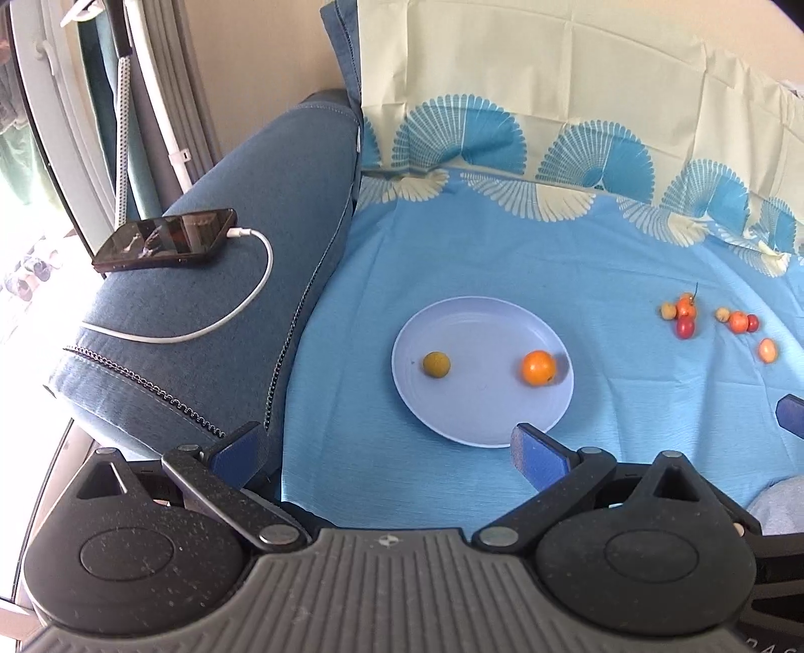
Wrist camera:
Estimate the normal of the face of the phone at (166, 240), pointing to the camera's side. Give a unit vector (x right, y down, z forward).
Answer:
[0.02, -0.65, -0.76]
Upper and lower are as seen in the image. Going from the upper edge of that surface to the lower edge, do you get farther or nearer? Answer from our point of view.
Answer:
nearer
